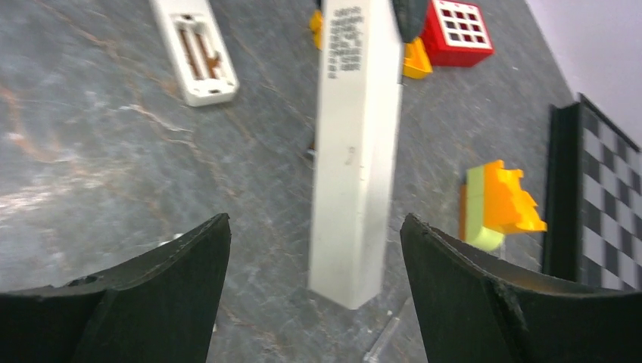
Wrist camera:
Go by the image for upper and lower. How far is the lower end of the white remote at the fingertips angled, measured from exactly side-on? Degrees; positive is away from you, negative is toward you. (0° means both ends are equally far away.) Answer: 4
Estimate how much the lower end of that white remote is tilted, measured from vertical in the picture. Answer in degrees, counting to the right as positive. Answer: -3
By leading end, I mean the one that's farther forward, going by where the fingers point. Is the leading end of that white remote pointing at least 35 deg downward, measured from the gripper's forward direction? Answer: no
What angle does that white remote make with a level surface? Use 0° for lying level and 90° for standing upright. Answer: 21 deg
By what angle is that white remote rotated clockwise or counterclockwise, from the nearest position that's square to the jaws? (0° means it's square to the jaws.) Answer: CW by 3 deg
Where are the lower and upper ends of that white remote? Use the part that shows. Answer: (x=346, y=309) and (x=363, y=0)
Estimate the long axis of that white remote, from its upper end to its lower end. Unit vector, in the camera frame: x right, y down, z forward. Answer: x=-0.04, y=0.99, z=0.13
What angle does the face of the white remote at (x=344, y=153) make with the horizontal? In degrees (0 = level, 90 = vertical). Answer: 68 deg
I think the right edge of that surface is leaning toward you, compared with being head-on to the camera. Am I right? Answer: yes
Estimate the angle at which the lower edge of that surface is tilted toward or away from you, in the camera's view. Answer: 0 deg
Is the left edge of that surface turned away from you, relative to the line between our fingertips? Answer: yes
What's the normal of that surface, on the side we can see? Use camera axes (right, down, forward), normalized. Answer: x=-0.63, y=0.07, z=-0.78
